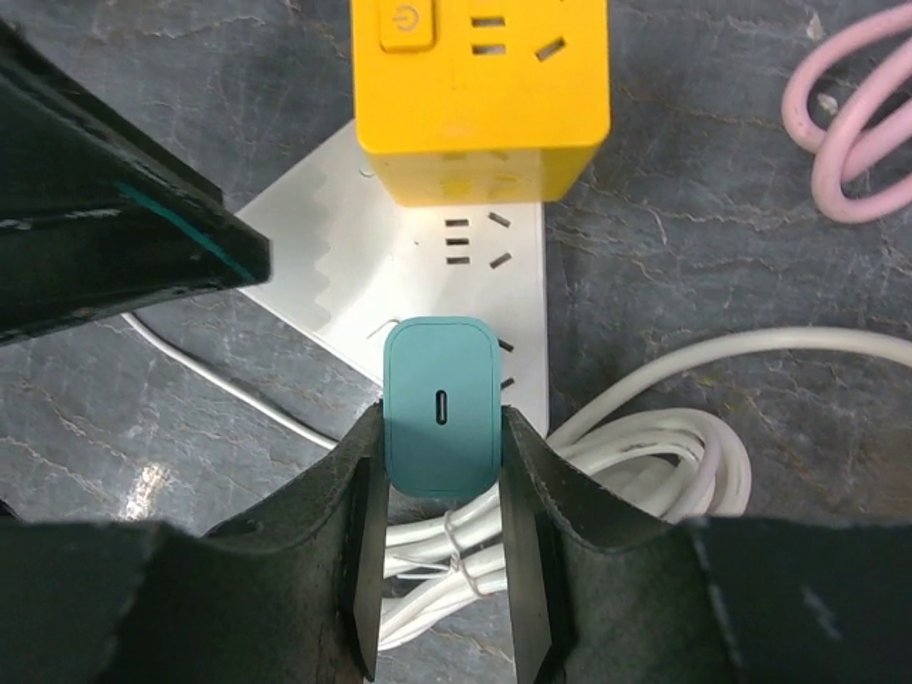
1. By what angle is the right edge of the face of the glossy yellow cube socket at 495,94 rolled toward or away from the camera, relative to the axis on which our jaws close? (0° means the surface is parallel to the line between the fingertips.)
4 deg toward the camera
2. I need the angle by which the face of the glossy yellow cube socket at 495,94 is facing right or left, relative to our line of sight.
0 deg
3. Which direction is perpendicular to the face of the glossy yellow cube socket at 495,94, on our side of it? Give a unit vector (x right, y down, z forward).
(-0.06, 0.05, -1.00)
